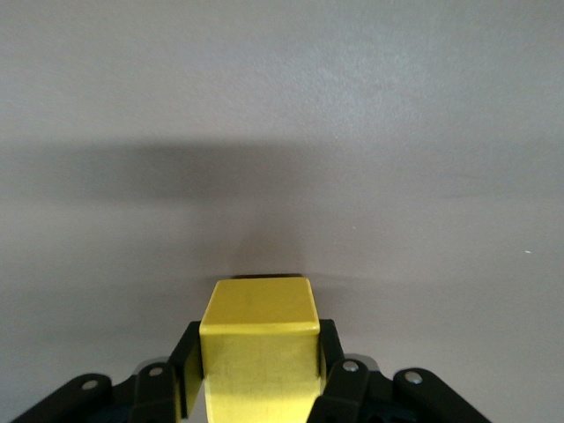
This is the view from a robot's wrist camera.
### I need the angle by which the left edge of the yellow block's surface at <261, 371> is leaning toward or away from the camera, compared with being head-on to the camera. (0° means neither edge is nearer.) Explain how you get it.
Normal (right, down, forward): (0.00, 0.15, -0.99)
Result: away from the camera by 4 deg

